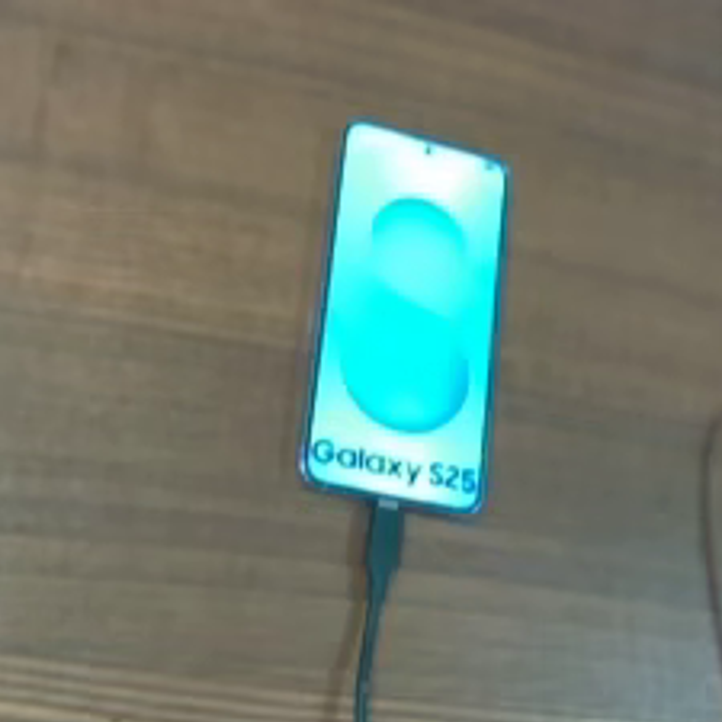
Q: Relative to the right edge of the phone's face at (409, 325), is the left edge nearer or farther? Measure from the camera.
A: nearer
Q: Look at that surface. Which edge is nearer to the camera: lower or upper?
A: the lower edge
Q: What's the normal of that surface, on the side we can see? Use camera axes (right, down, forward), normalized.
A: (0.32, -0.35, -0.88)
